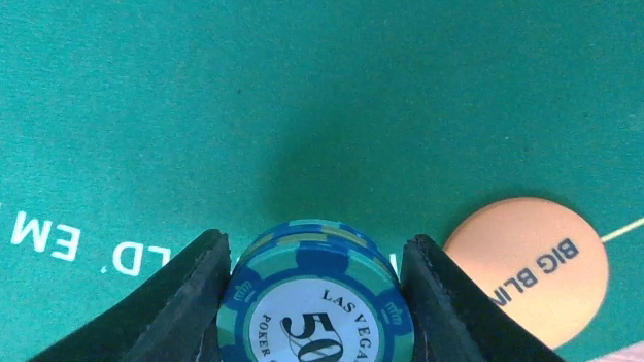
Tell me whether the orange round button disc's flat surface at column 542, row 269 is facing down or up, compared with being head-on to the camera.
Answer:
Down
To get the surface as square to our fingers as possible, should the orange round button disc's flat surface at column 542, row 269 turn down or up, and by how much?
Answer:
Turn it down by 18°
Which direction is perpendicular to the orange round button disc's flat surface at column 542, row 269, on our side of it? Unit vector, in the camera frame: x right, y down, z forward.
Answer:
[0.02, 0.29, -0.96]
